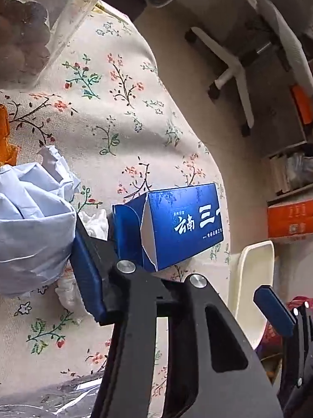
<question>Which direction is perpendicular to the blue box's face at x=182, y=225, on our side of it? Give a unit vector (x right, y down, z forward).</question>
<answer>(0.73, -0.16, -0.66)</answer>
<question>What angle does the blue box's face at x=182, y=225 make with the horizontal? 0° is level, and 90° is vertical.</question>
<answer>2°.</answer>
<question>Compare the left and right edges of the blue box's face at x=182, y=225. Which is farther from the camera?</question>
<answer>Right.</answer>
